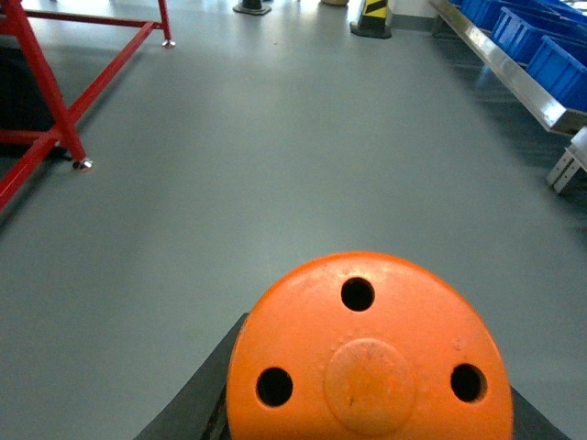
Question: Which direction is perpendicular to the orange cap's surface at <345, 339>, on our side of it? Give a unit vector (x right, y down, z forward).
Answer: (-0.10, -0.10, -0.99)

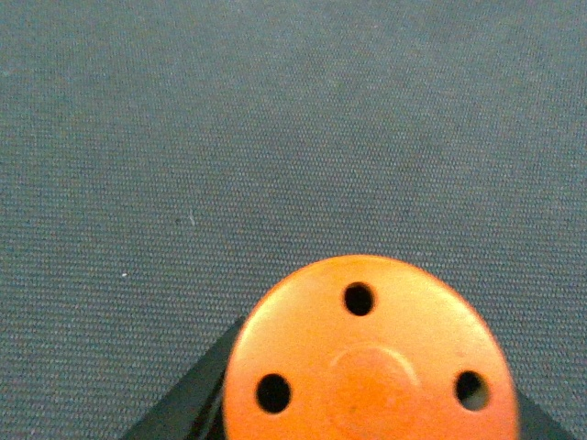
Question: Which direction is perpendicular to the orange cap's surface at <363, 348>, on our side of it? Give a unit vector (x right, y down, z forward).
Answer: (-0.03, -0.37, -0.93)

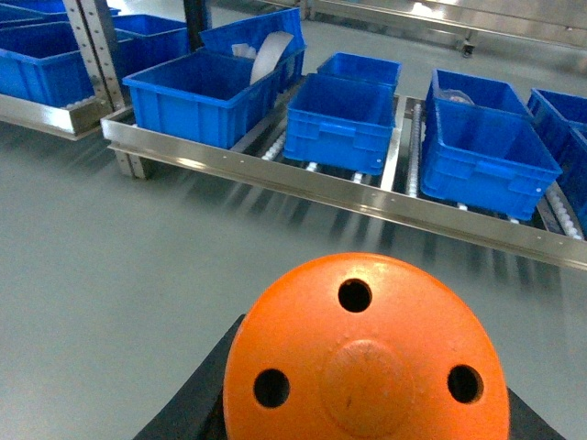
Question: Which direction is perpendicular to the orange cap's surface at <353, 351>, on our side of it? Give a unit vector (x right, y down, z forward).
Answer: (-0.09, -0.24, -0.97)

